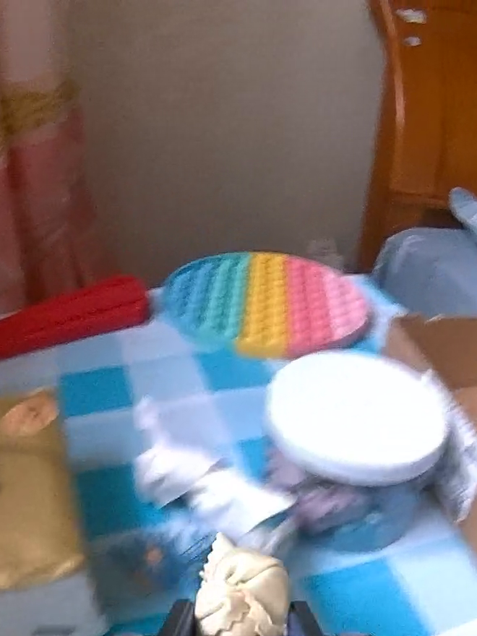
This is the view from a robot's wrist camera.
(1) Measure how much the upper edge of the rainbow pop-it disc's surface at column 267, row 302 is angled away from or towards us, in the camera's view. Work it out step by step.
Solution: Normal (right, down, forward): [0.07, -0.87, -0.49]
Result: Away from us by 62°.
